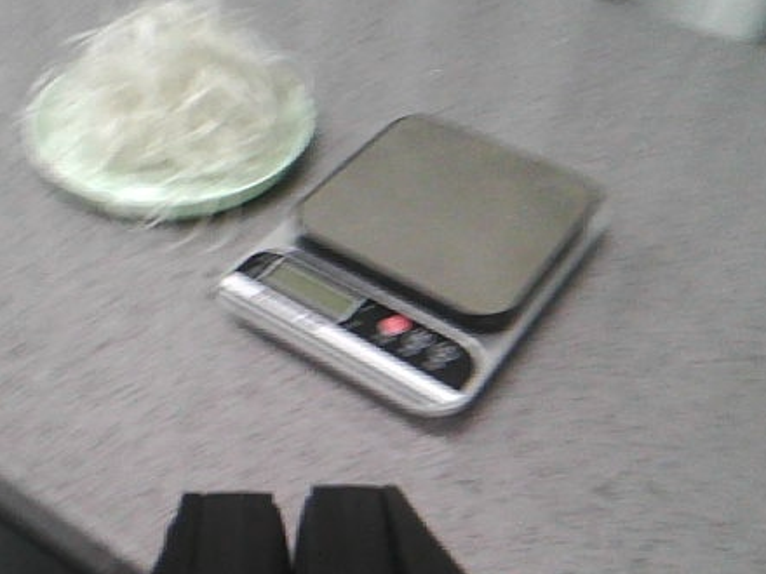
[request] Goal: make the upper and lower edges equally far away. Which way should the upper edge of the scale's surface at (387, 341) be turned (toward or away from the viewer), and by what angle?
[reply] Turn it toward the viewer by 38 deg
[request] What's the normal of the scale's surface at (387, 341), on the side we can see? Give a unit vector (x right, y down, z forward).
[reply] (0.07, -0.66, -0.75)
